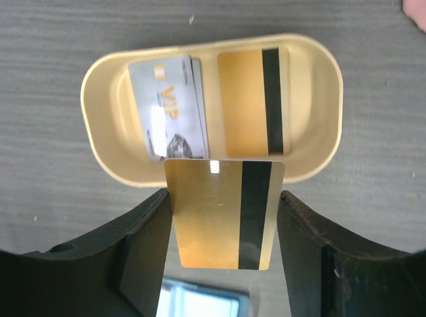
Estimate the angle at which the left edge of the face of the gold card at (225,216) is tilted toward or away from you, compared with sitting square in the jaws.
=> away by 1 deg
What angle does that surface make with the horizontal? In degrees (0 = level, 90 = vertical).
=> 13 deg
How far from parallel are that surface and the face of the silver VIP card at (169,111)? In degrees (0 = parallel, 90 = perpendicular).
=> 12 deg
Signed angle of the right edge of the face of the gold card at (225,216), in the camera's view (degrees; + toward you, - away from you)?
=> 2
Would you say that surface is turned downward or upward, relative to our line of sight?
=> down
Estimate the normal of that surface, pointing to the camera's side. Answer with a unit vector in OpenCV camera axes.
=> x=-0.07, y=0.50, z=-0.86
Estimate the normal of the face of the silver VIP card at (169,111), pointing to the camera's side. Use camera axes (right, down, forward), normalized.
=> x=-0.17, y=0.33, z=-0.93
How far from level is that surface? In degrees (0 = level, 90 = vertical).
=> 1 deg
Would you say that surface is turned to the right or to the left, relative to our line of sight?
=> left
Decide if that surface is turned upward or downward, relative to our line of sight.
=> down
